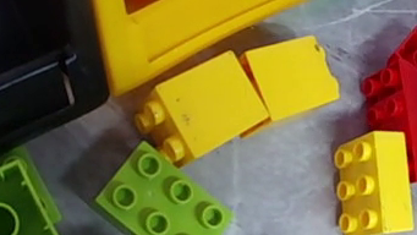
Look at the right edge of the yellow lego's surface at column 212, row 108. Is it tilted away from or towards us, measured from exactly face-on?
Away from us.
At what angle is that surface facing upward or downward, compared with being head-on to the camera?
Upward by 16 degrees.
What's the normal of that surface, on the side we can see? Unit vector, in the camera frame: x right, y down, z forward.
x=0.37, y=-0.24, z=-0.90
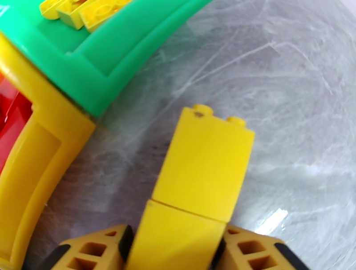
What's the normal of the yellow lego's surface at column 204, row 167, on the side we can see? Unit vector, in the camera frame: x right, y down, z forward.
x=0.01, y=-0.21, z=-0.98
